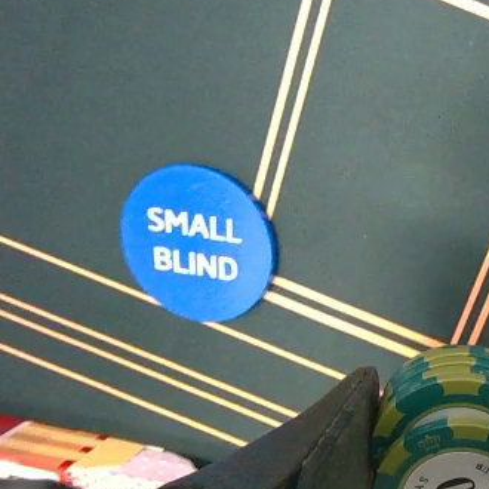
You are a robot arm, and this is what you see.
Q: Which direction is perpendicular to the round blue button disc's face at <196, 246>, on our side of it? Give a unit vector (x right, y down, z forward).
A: (-0.44, 0.23, -0.87)
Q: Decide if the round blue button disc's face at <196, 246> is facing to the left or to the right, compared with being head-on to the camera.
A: To the left
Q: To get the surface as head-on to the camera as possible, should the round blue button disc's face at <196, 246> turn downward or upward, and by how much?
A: Turn it upward by 16 deg
